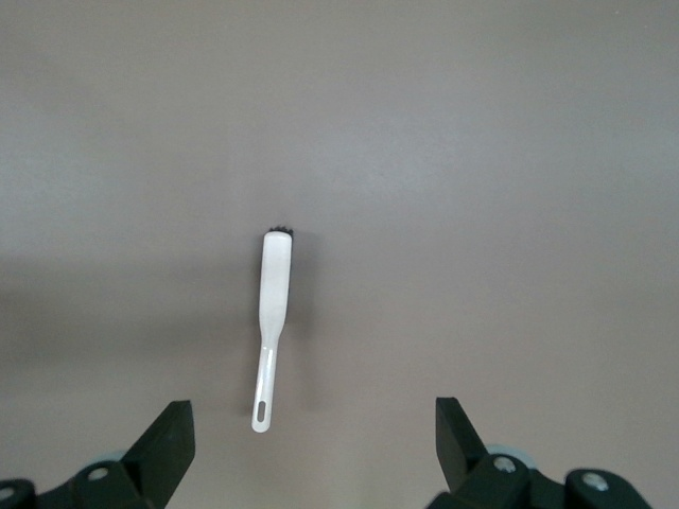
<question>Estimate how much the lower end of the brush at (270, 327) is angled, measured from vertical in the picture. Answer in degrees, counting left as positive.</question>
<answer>6</answer>
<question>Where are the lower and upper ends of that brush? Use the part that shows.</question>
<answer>(259, 432) and (281, 230)</answer>
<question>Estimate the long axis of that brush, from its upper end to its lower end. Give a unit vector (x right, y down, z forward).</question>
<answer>[-0.12, 0.99, 0.06]</answer>
